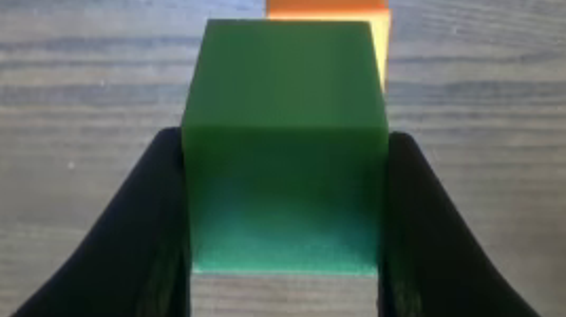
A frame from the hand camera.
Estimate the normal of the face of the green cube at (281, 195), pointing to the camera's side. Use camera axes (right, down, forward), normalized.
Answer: (-0.04, 0.58, -0.81)
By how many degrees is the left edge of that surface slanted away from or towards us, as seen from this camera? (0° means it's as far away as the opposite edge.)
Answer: Away by 3°.
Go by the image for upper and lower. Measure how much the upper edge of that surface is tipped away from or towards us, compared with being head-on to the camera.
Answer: Towards by 38°.
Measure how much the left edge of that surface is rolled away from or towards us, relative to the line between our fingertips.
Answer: Away by 1°.
